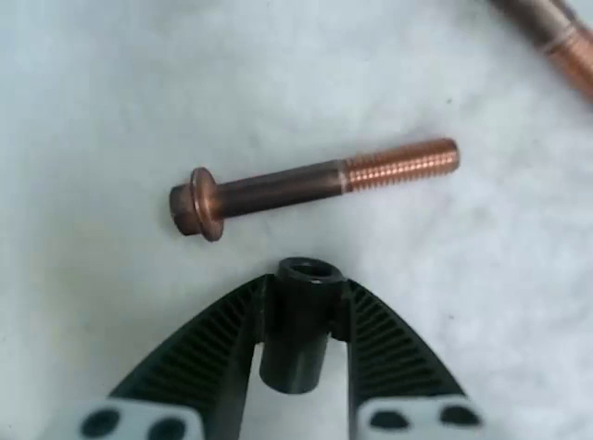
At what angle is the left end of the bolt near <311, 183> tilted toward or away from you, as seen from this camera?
5 degrees away from me
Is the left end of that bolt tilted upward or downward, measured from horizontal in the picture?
downward
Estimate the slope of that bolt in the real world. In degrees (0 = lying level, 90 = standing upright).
8 degrees
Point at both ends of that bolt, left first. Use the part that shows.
<170, 213> and <459, 151>
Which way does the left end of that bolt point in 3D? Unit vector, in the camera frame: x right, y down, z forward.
[-0.97, 0.20, 0.13]
